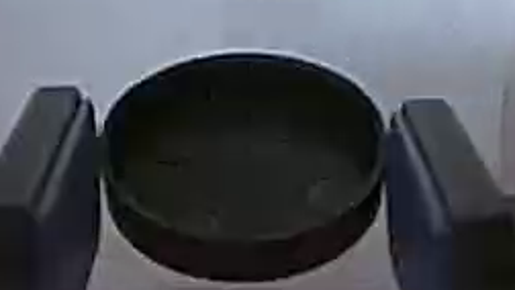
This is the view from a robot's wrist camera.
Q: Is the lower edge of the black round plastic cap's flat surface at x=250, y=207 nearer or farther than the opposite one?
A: nearer
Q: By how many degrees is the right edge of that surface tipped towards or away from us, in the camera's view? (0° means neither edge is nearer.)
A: towards by 6°
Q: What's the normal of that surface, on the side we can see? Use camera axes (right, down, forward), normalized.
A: [-0.07, -0.74, -0.67]
